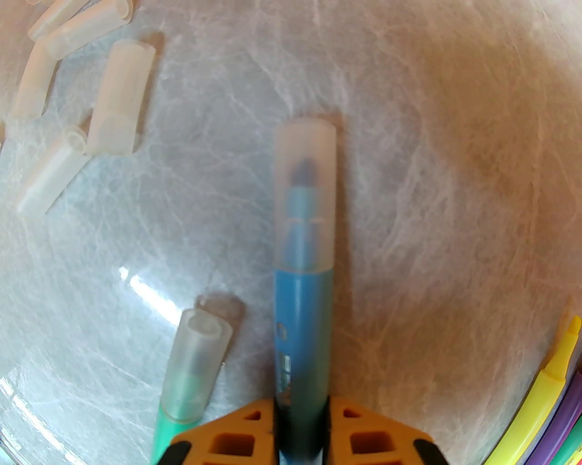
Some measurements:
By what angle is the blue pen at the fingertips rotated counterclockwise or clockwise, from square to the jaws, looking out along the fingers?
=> 2° clockwise
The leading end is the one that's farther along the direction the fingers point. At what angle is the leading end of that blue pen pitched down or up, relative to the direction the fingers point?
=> 68° up
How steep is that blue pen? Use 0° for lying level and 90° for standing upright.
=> 3°
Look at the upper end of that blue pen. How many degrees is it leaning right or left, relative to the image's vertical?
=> 2° right
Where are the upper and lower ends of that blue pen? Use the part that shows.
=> (307,118) and (298,464)
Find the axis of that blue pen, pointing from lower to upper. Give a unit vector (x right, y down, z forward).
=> [0.02, -1.00, -0.03]
